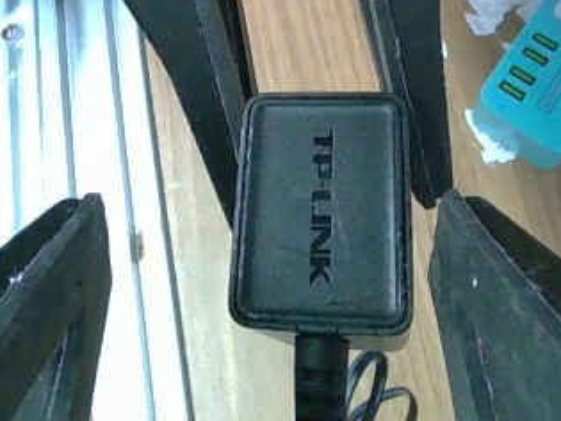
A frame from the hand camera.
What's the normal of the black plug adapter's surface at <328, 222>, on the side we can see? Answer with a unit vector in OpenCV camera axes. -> [-0.17, -0.21, -0.96]
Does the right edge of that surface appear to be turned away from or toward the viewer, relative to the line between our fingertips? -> toward
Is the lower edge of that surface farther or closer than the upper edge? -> closer
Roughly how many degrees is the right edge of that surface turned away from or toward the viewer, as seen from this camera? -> 6° toward
